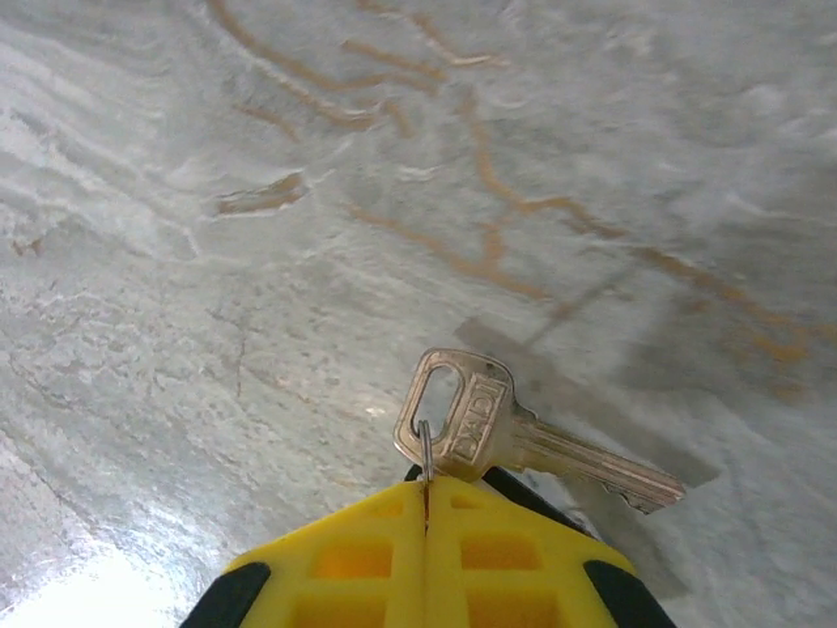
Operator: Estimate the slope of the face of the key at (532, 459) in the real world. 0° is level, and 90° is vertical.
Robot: 4°.
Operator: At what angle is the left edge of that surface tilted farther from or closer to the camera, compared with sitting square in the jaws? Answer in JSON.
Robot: {"direction": "farther", "degrees": 20}
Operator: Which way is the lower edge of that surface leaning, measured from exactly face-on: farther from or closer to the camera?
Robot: Farther.
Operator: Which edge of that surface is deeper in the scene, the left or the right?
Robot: The left edge.
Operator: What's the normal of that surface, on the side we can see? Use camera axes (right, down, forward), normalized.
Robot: x=-0.35, y=0.10, z=-0.93
